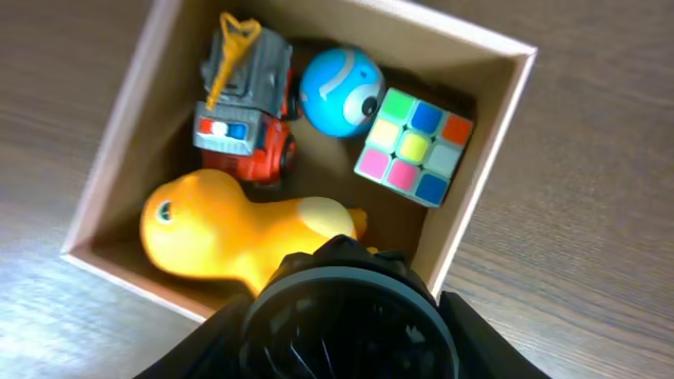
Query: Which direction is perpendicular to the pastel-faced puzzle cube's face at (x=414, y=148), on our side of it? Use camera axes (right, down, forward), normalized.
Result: [-0.09, 0.00, -1.00]
